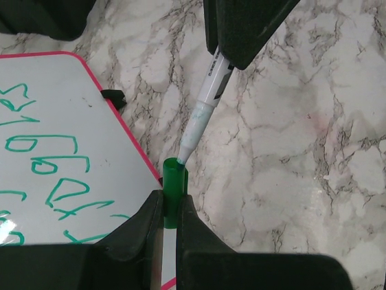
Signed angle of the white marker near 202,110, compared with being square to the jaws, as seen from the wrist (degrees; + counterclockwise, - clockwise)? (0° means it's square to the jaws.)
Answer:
-25
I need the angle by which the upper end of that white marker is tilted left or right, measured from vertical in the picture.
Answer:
Right by 23°.
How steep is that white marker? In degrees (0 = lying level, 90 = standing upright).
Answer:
34°.
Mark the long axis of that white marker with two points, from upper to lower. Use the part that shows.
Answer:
228,52 and 179,164
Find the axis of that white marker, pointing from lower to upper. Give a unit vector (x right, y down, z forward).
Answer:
x=0.39, y=-0.89, z=-0.25
